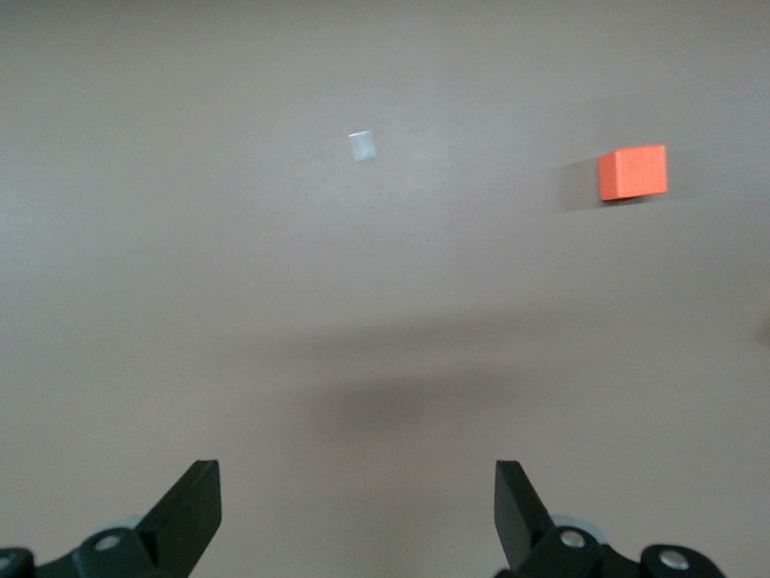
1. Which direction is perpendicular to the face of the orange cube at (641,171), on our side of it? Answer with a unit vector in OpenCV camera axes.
[-0.06, 0.13, -0.99]
